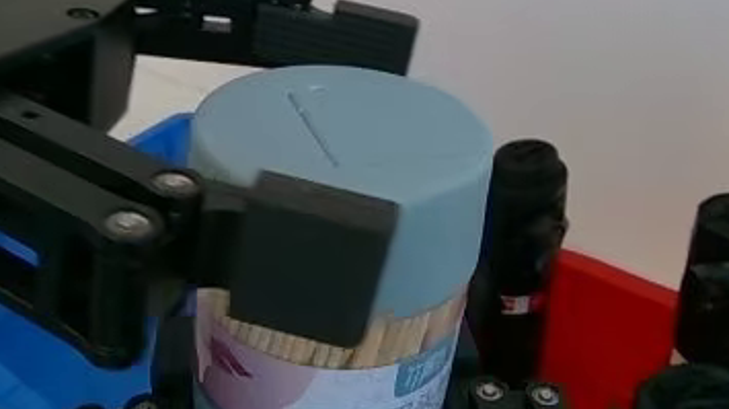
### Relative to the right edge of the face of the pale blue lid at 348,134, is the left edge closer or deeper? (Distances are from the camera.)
closer

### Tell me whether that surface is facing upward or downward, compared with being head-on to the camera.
upward

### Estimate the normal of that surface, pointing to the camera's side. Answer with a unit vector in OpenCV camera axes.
(0.12, -0.81, -0.57)

